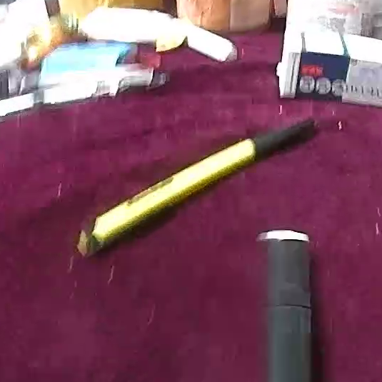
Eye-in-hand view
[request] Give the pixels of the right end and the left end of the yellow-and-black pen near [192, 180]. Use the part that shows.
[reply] [314, 122] and [76, 248]
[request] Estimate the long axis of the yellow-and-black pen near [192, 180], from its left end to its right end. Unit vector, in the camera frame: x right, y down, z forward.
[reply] x=0.80, y=-0.43, z=0.42
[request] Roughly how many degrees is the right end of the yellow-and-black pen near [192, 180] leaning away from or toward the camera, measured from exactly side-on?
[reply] Away from the camera by 28 degrees.
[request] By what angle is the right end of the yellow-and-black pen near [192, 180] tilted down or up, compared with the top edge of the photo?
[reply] Up by 28 degrees.
